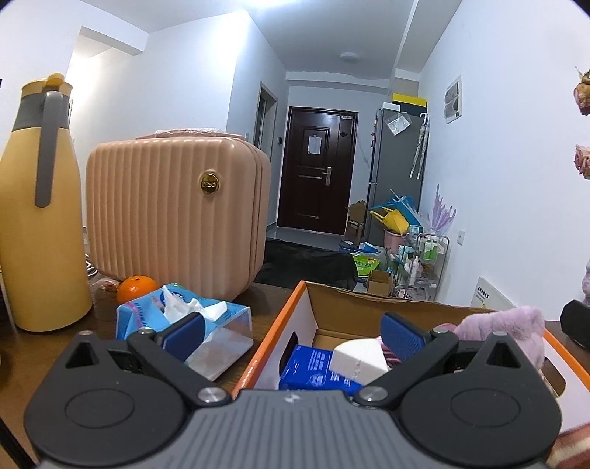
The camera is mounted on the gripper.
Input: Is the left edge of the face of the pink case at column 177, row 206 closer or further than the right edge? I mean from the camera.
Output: further
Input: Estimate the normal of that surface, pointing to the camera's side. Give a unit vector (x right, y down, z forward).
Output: x=-0.14, y=0.19, z=-0.97
